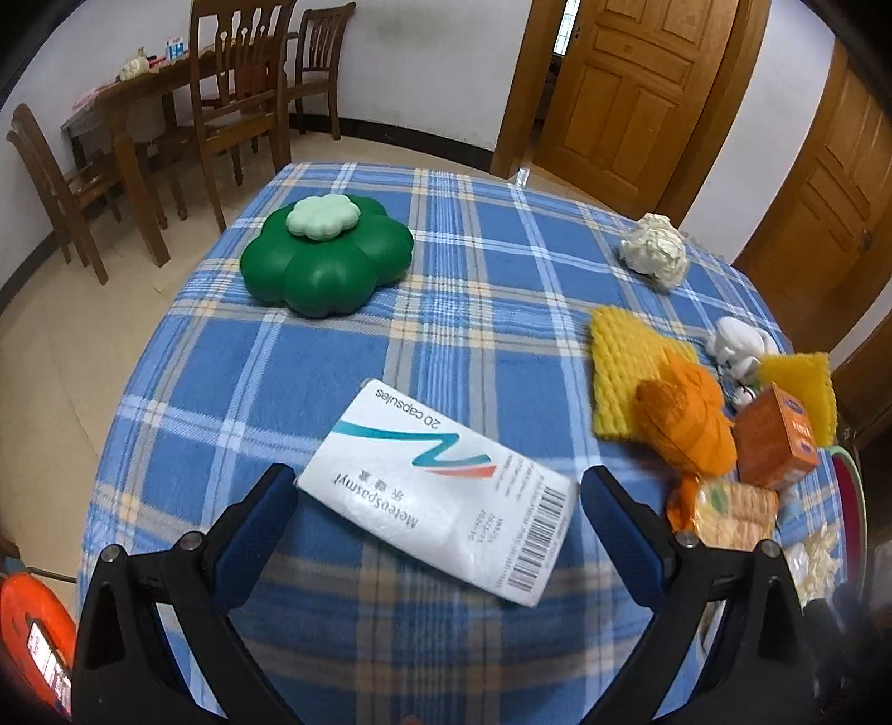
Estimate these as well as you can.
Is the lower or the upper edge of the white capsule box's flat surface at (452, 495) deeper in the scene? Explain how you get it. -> Normal (right, down, forward): [0.16, -0.56, -0.82]
Result: Upper
